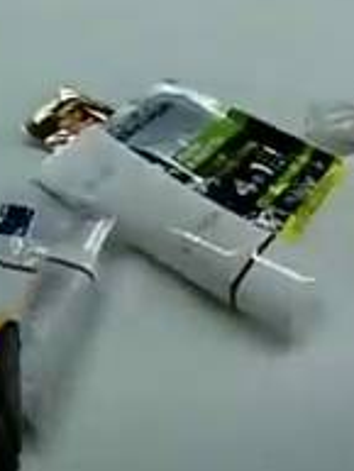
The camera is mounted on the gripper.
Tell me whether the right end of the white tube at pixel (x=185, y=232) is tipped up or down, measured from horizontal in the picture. down
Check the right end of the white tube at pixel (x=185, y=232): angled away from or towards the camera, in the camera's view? towards
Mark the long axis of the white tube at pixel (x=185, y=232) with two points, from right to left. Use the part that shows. (x=316, y=316) and (x=61, y=137)
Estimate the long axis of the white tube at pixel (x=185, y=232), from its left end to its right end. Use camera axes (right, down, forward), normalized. [0.71, 0.50, -0.49]
